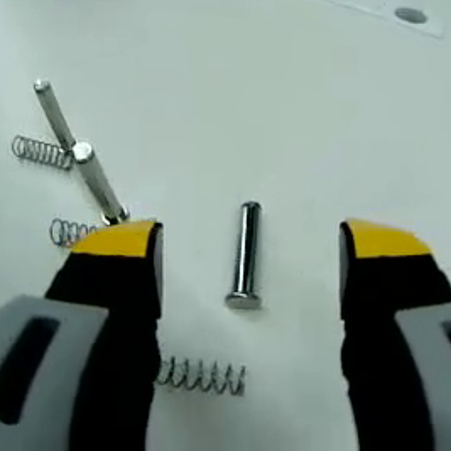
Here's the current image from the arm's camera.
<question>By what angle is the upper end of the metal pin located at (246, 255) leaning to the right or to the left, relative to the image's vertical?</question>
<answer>5° to the right</answer>
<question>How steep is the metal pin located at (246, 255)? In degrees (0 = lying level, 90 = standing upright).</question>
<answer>6°</answer>
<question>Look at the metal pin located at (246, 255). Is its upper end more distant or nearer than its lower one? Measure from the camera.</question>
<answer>more distant</answer>
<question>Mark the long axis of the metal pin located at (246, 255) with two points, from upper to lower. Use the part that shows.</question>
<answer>(251, 201) and (242, 308)</answer>
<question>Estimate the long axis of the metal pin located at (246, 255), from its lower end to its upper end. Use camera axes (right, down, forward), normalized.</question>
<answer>(0.12, -0.81, 0.58)</answer>
